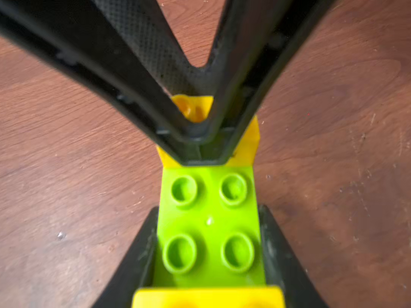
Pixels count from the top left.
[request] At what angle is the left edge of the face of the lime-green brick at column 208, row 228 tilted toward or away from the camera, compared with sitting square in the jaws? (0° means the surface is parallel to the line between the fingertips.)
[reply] 0 deg.
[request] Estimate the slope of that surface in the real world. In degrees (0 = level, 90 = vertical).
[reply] 7 deg.
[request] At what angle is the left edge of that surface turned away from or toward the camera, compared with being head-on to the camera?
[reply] Away from the camera by 1 deg.
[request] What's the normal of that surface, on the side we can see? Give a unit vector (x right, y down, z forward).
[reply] (-0.03, -0.31, -0.95)
